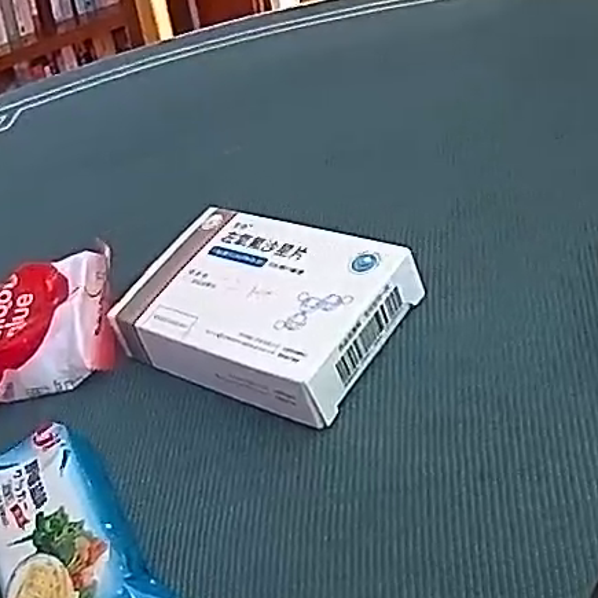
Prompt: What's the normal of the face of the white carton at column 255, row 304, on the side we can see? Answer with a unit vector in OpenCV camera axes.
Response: (-0.30, -0.73, -0.61)

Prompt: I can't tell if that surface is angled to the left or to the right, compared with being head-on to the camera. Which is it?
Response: To the left.

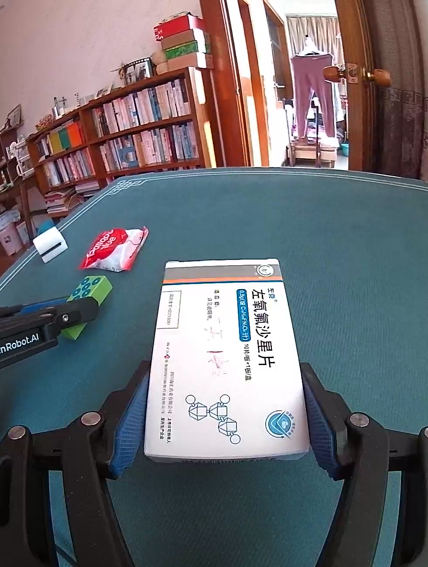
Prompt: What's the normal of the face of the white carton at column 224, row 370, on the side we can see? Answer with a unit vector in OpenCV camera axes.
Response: (-0.05, -0.66, -0.75)

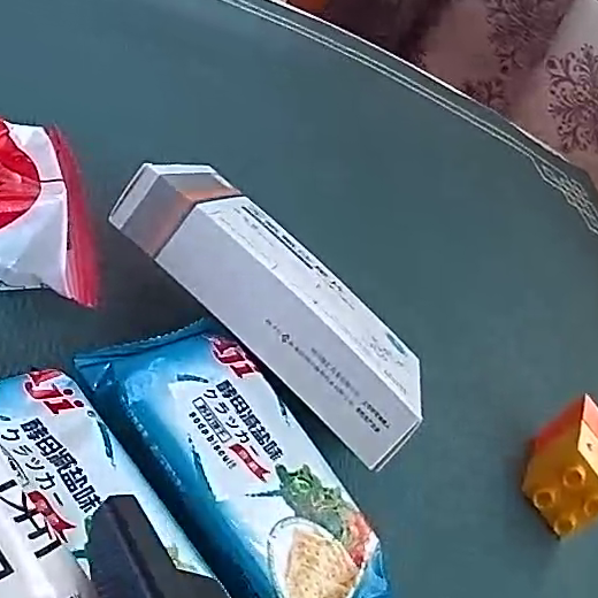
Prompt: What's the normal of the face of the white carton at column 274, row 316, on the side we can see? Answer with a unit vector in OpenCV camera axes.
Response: (-0.07, 0.08, -0.99)

